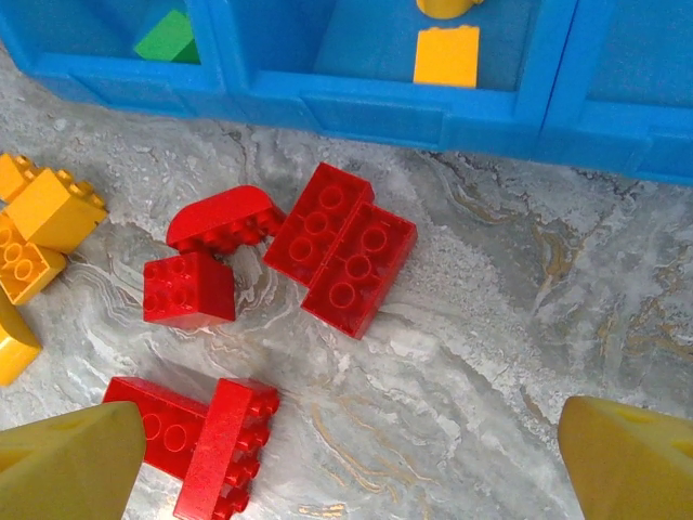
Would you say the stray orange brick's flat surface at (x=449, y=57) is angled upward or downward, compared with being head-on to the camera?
up
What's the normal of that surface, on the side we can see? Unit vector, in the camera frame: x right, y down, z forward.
x=-0.21, y=-0.28, z=-0.94
